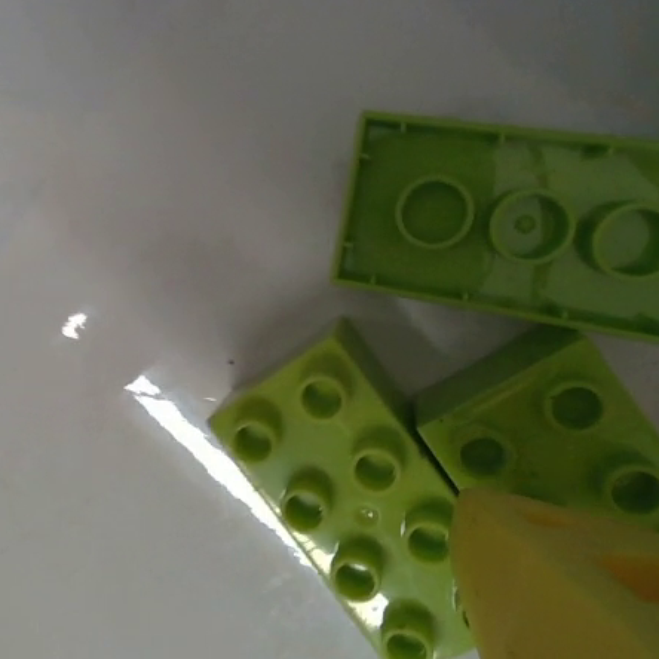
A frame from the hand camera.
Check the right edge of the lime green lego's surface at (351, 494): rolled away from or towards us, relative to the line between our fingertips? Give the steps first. Normal (right, down, forward): x=-0.13, y=0.24, z=-0.96
Line between the fingertips: x=0.98, y=0.00, z=0.20
Result: Towards.
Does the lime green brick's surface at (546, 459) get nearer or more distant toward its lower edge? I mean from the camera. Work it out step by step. Normal (right, down, forward): x=-0.11, y=0.10, z=-0.99
Result: More distant.
